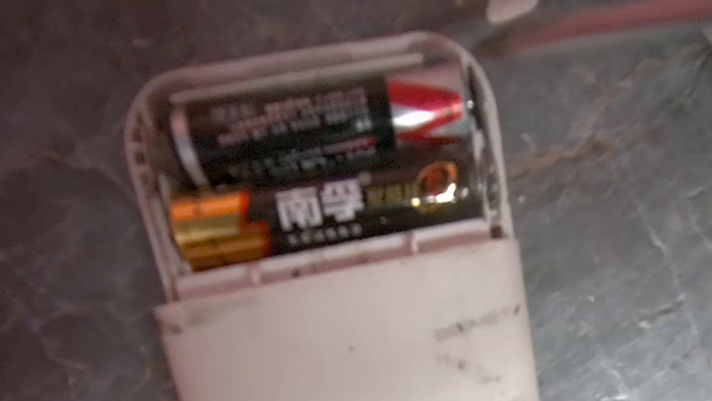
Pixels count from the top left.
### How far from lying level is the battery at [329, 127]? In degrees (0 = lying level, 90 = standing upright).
1 deg

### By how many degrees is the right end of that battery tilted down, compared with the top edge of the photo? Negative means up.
-13

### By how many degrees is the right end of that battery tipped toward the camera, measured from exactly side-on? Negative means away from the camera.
3

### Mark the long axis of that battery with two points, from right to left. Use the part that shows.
[471, 95] and [179, 162]

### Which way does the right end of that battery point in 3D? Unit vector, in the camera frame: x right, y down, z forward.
[0.97, -0.24, -0.03]

